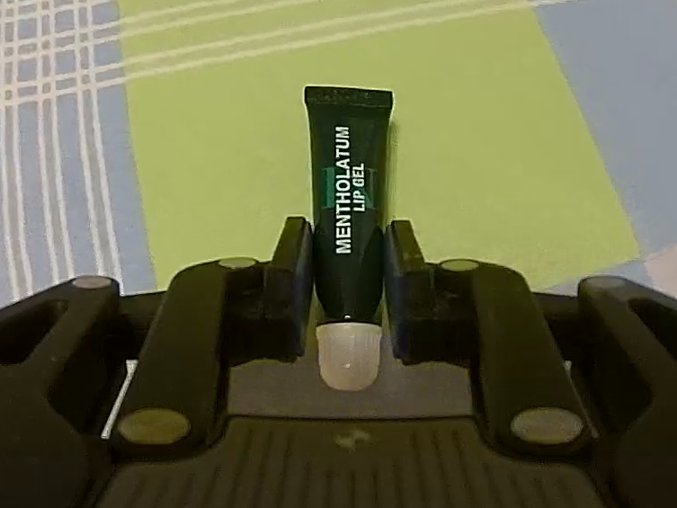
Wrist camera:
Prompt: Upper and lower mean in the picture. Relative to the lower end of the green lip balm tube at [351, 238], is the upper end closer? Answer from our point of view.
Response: nope

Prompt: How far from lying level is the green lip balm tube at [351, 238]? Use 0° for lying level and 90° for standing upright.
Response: 9°

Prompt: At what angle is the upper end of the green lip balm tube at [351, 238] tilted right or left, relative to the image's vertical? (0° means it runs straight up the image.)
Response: left by 1°

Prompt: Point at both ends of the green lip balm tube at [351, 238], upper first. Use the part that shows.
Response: [349, 86] and [352, 390]

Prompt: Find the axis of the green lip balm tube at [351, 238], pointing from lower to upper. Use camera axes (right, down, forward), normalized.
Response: x=0.00, y=-0.94, z=0.35

